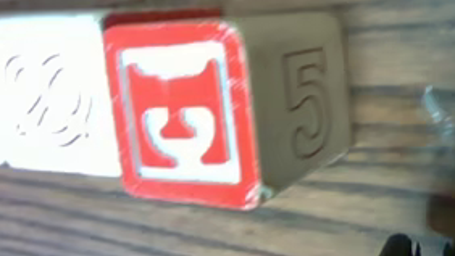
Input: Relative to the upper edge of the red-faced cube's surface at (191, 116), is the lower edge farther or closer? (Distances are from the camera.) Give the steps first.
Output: Normal (right, down, forward): (-0.65, 0.23, -0.72)
Result: farther
